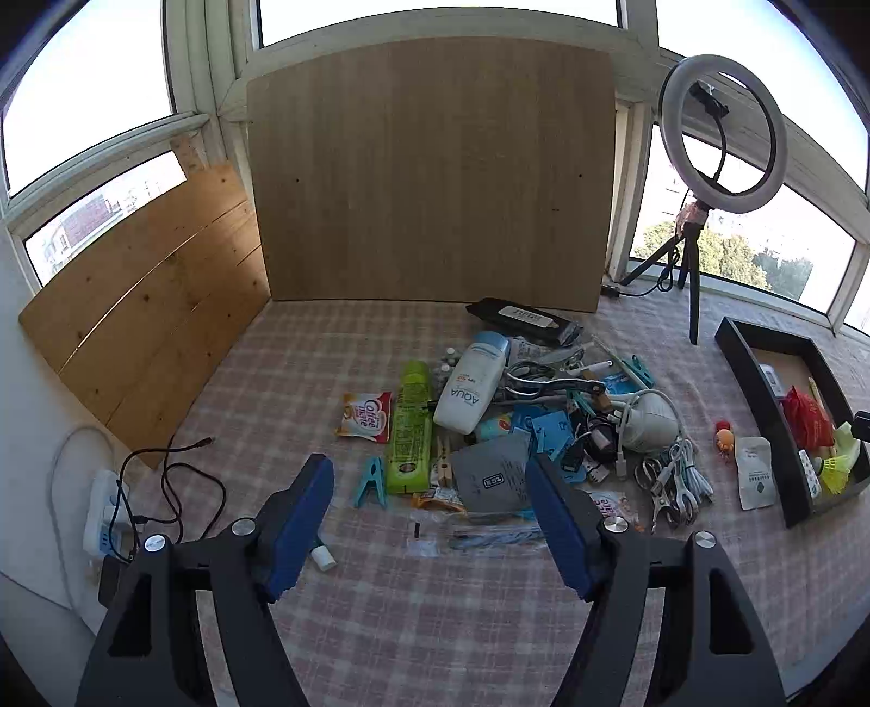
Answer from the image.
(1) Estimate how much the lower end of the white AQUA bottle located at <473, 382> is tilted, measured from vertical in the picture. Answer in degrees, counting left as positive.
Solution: 25
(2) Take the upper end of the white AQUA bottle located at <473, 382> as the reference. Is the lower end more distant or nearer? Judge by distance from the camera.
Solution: Nearer.
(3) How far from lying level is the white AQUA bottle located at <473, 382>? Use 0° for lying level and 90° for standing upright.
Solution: 3°.
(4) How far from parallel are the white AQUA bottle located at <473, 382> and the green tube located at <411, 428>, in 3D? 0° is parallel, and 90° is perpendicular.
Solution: 22°.
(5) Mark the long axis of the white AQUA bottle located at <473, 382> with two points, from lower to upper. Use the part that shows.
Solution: <450, 432> and <495, 332>
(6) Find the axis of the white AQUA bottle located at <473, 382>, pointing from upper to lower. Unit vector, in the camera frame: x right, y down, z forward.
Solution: x=-0.38, y=0.61, z=-0.70
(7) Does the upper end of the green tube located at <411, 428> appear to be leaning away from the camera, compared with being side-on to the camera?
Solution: Yes.
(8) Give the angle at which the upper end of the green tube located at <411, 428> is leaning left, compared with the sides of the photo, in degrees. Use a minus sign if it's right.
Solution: -4
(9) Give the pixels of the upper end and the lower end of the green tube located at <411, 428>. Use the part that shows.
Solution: <416, 360> and <407, 495>
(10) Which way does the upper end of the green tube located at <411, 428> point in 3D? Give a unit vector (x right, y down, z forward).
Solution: x=0.02, y=-0.75, z=0.66
